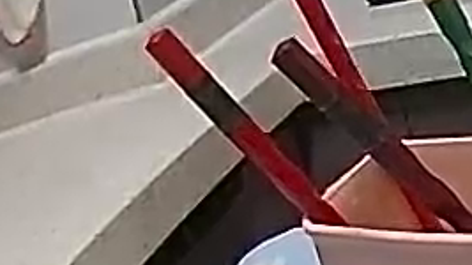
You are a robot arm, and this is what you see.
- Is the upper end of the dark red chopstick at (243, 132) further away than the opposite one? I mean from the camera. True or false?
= false
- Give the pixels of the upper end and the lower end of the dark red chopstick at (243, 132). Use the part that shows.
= (152, 34) and (338, 230)
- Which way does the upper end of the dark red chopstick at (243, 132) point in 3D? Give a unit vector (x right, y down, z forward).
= [-0.68, -0.68, -0.28]
